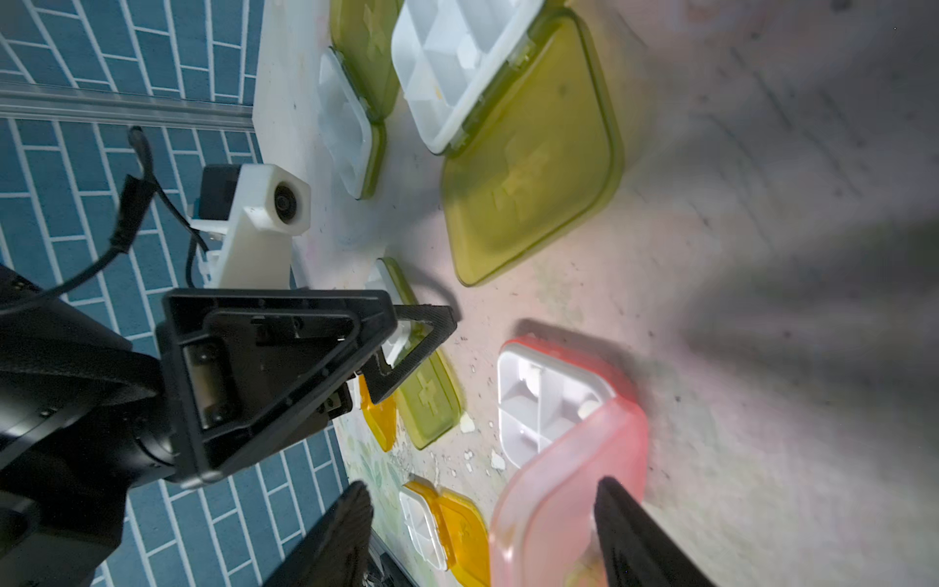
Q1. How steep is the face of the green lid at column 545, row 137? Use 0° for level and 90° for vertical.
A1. 3°

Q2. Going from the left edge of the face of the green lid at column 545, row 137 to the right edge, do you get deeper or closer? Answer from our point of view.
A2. closer

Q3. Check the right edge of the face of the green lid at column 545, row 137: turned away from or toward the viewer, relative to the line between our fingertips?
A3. toward

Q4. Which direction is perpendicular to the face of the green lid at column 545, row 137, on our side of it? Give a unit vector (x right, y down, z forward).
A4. (-0.75, 0.20, -0.64)

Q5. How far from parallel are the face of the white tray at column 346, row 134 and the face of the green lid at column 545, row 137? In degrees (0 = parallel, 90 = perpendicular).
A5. 4°

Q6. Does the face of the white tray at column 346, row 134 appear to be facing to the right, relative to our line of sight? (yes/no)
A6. no

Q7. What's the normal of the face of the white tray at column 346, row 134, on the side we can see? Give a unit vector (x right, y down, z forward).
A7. (-0.71, 0.25, -0.66)

